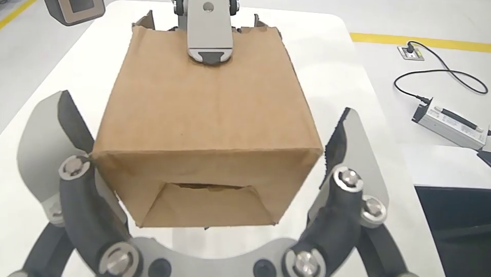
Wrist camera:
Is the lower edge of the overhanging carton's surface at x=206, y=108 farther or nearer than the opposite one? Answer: Nearer
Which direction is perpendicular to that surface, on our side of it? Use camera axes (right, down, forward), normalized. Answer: [0.11, -0.52, -0.85]
